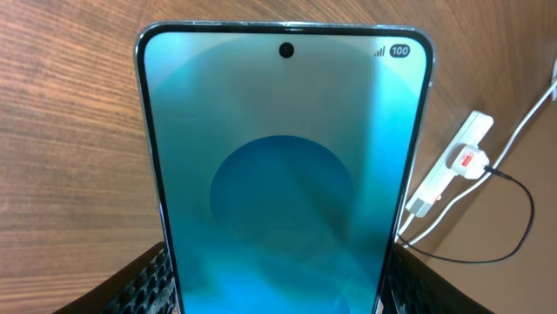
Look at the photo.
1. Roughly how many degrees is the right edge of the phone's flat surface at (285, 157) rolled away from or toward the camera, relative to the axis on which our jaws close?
1 deg away.
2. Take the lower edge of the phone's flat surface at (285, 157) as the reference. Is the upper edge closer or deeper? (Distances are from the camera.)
Closer.
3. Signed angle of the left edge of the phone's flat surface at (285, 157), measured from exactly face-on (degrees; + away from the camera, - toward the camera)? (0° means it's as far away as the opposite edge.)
-2
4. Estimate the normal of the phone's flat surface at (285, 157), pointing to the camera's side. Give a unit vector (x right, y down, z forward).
x=0.01, y=0.37, z=-0.93
